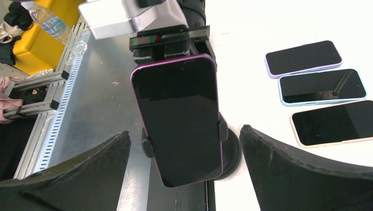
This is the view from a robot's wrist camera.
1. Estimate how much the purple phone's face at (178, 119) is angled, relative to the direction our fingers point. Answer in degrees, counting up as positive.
26
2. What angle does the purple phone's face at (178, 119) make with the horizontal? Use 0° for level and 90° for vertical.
54°
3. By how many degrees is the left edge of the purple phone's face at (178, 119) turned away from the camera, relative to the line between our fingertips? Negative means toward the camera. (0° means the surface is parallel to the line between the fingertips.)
-1
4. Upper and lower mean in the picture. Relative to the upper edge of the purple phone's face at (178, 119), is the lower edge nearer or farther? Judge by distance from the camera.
farther
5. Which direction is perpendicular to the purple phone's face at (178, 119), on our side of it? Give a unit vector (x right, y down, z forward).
[0.02, 0.40, -0.91]
